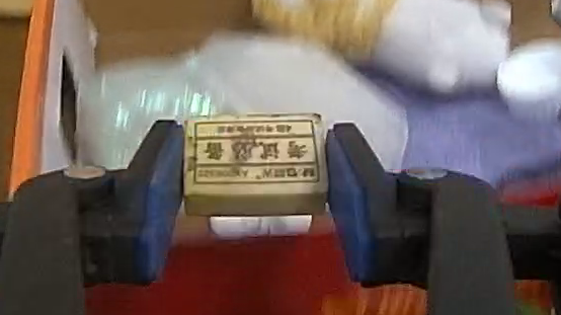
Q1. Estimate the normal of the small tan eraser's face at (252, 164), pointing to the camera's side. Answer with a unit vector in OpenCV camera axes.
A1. x=0.03, y=-0.51, z=-0.86

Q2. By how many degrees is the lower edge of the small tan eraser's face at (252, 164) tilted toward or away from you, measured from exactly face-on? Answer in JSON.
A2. {"direction": "toward", "degrees": 30}

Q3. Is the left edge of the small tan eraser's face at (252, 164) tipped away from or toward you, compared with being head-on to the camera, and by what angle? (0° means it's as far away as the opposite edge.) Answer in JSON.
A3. {"direction": "none", "degrees": 0}

